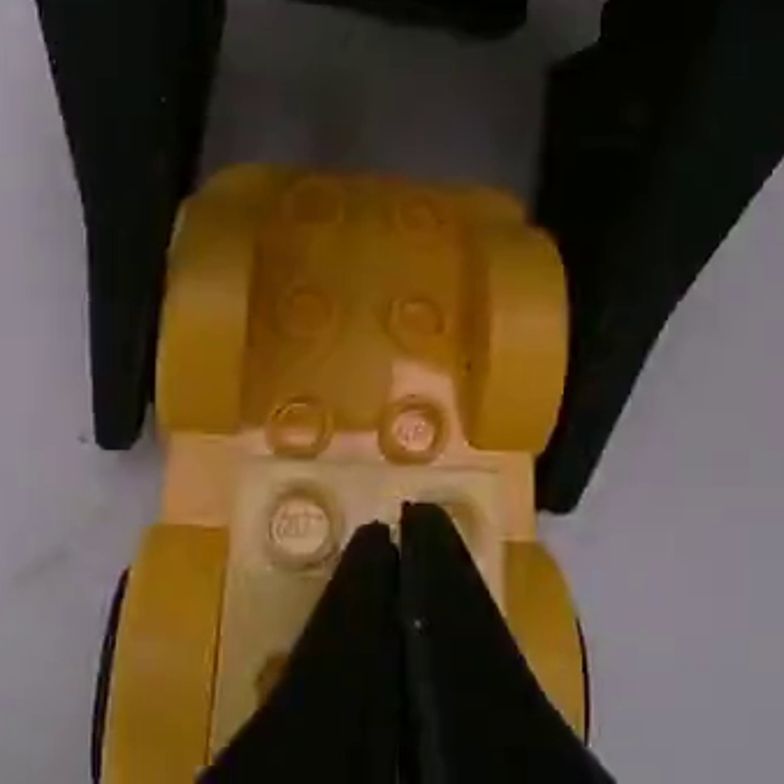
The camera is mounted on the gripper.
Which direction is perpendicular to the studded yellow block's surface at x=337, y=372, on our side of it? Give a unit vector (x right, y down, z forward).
[0.12, -0.19, -0.97]
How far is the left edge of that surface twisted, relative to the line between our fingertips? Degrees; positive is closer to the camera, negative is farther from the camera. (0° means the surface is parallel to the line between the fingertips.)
8
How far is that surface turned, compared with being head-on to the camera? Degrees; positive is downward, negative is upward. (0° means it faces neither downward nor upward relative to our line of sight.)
-12
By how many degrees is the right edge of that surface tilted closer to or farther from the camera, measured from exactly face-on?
farther by 4 deg
